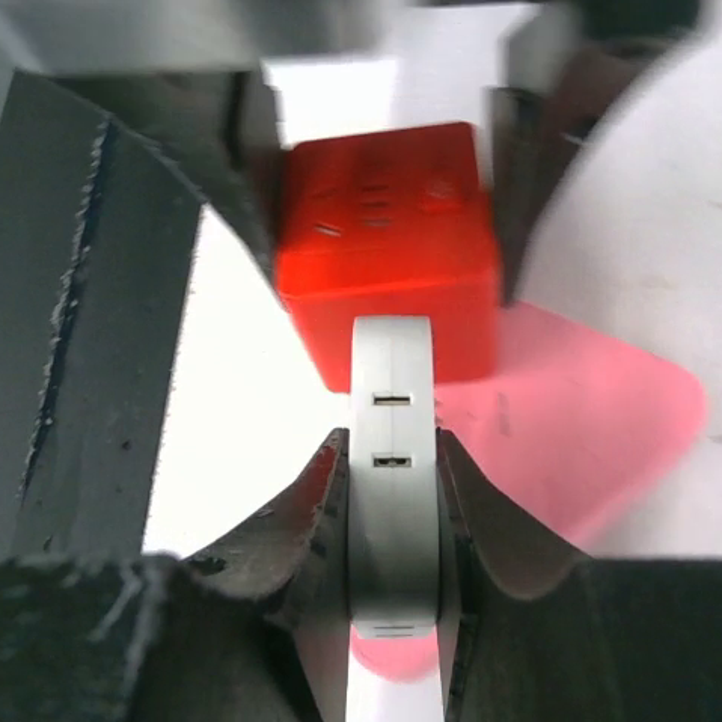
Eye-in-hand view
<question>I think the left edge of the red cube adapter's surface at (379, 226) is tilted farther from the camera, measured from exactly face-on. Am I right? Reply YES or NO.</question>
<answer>YES</answer>
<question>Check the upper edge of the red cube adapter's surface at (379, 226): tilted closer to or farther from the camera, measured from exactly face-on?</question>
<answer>Farther from the camera.</answer>
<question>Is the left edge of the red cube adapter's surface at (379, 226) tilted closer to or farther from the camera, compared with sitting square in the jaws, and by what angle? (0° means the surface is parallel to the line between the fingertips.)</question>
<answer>Farther from the camera by 7 degrees.</answer>
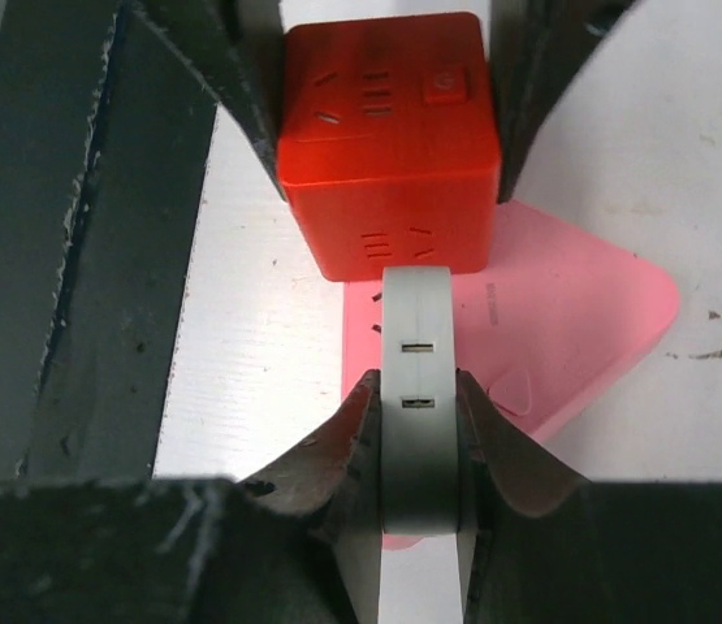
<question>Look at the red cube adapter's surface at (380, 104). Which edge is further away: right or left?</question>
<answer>The left edge.</answer>
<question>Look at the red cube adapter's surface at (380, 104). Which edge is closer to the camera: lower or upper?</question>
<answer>The lower edge.</answer>
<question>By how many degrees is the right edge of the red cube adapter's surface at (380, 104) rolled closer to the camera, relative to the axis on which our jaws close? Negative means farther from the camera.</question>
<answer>3</answer>
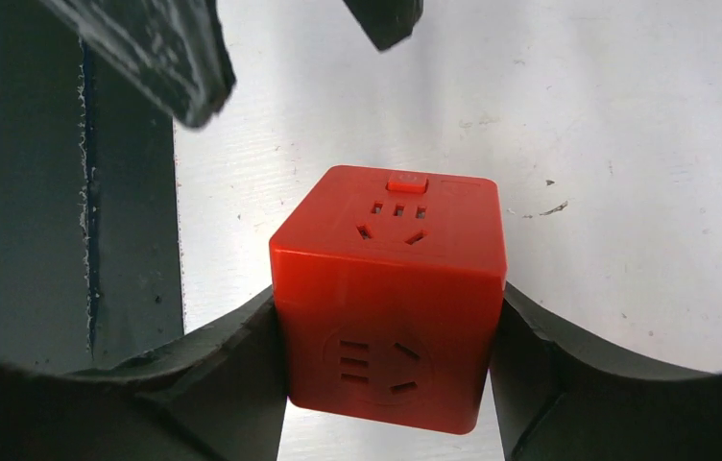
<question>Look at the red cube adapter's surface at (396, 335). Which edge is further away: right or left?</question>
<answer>The left edge.</answer>
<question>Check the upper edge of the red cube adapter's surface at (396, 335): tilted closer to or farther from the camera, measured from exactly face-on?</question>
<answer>Closer to the camera.</answer>
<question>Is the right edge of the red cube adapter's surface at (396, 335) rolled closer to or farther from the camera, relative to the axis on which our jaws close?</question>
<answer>Closer to the camera.</answer>
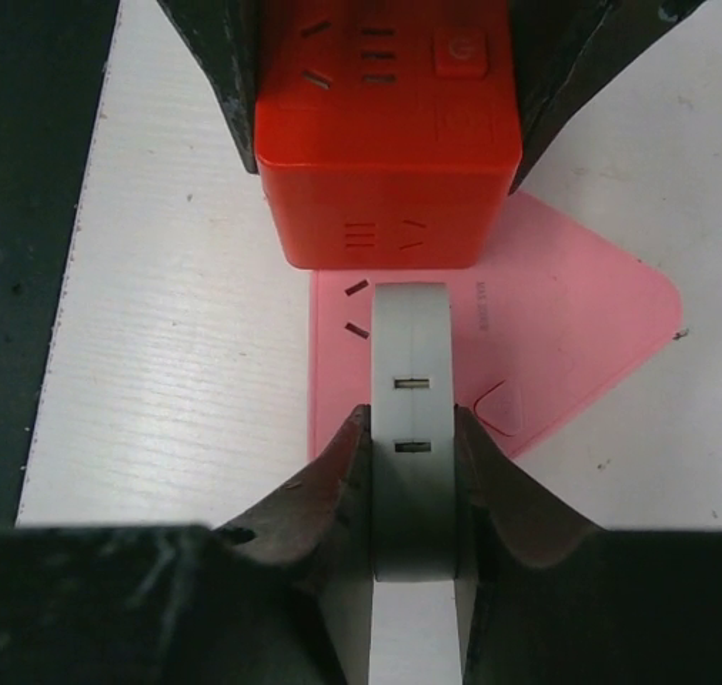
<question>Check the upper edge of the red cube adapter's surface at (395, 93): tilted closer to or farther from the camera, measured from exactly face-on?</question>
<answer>Farther from the camera.</answer>
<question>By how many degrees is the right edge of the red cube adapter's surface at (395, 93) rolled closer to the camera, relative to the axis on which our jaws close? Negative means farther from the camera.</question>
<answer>-5</answer>
